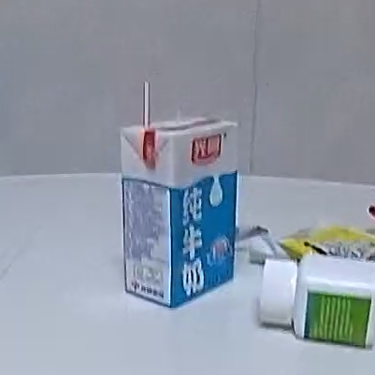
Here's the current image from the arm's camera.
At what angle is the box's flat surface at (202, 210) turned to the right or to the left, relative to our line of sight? 52 deg to the right
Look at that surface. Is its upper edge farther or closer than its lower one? closer
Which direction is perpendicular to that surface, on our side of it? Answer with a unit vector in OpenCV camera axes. (0.76, 0.16, -0.63)
